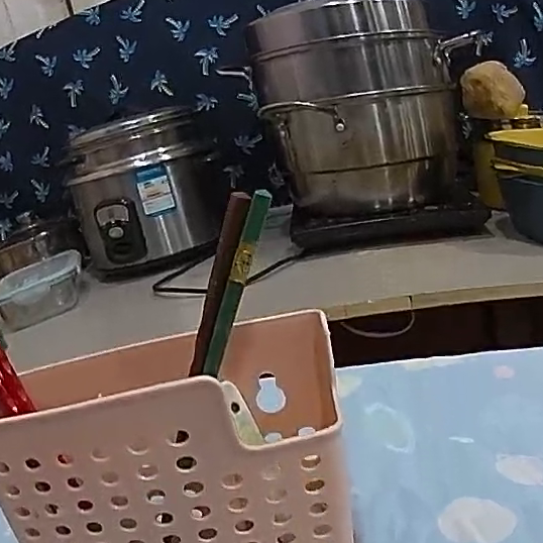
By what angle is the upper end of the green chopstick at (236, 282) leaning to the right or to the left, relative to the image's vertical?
right by 16°
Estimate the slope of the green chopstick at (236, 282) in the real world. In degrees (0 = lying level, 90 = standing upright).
62°
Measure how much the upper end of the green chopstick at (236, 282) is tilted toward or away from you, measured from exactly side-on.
toward by 17°
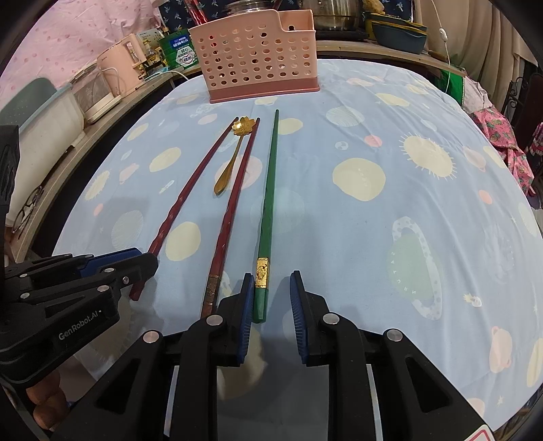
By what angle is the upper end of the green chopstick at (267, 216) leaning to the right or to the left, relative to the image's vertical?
right by 5°
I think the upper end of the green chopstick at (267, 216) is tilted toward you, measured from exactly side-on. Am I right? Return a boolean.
false
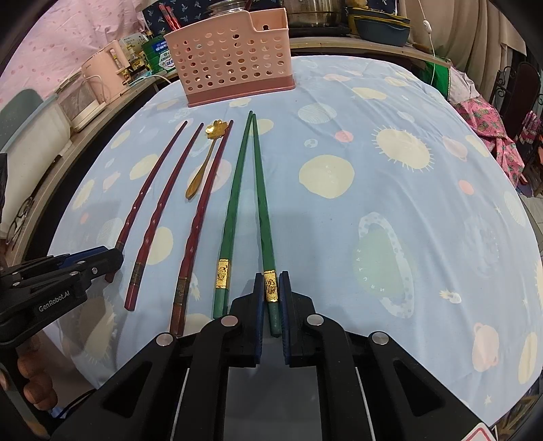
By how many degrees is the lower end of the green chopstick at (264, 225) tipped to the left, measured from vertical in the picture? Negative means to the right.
-6
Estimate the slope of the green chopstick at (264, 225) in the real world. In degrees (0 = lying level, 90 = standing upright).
2°
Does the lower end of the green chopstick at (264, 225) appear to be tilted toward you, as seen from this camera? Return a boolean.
true
